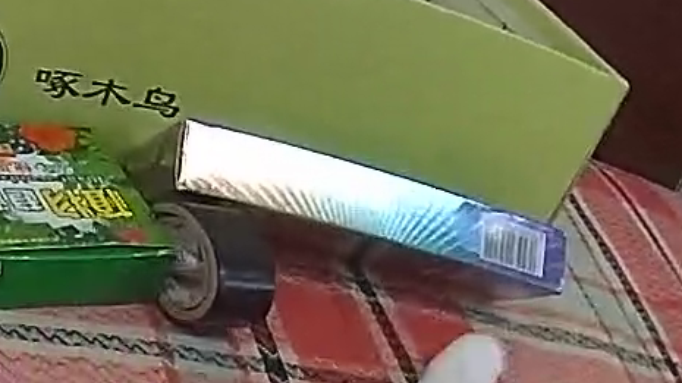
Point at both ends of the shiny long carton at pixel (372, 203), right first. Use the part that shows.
(566, 272) and (175, 145)
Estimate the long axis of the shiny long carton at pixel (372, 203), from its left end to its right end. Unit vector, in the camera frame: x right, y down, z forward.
x=0.85, y=0.25, z=0.46
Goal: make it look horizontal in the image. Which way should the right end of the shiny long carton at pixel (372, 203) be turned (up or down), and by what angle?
Turn it up by 18°.
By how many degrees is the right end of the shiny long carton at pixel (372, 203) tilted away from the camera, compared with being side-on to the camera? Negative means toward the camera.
31
